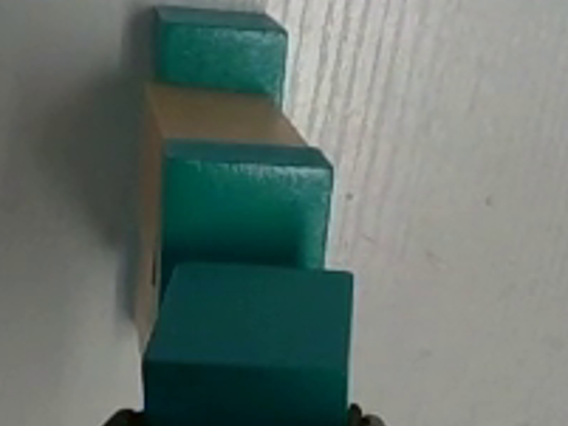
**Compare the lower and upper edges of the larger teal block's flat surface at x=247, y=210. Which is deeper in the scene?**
the lower edge

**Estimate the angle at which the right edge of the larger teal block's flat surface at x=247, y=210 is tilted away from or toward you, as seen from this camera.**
away from me by 5 degrees

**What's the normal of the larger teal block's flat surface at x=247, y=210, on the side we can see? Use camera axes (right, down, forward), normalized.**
x=0.11, y=0.29, z=-0.95

